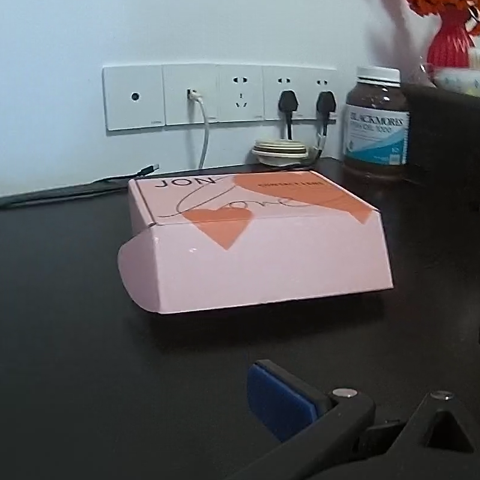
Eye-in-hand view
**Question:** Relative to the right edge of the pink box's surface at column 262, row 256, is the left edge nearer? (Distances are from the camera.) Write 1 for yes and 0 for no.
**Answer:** 1

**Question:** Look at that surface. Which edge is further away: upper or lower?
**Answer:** Upper.

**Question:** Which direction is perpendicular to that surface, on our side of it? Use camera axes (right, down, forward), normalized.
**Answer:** x=0.29, y=-0.26, z=-0.92

